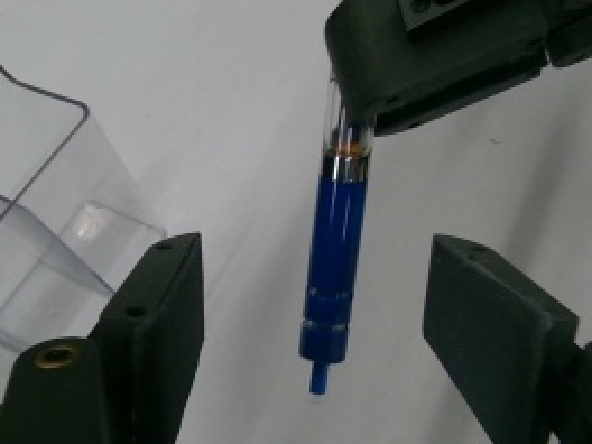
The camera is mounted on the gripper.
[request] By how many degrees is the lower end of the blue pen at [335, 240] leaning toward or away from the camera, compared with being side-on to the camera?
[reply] 4° away
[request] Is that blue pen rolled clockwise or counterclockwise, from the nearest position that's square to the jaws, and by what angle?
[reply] 6° clockwise
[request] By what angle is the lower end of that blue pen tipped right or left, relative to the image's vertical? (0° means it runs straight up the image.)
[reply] 7° left
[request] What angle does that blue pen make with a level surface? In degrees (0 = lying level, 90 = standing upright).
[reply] 32°
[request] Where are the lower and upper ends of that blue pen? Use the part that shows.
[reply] [317, 394] and [353, 81]
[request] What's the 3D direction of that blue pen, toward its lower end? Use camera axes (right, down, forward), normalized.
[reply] [-0.10, 0.99, 0.03]
